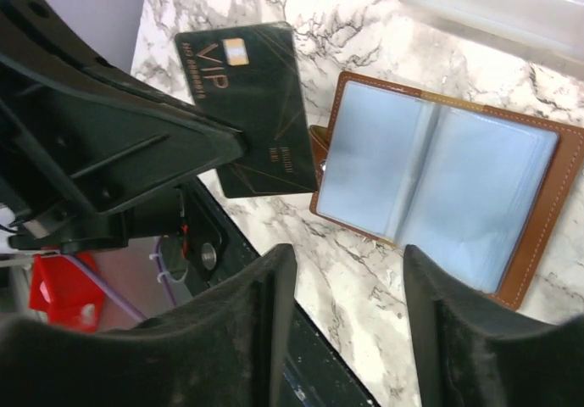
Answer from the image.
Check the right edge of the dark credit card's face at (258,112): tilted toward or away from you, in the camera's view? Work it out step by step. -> Normal (right, down, forward): [-0.19, 0.49, -0.85]
Result: toward me
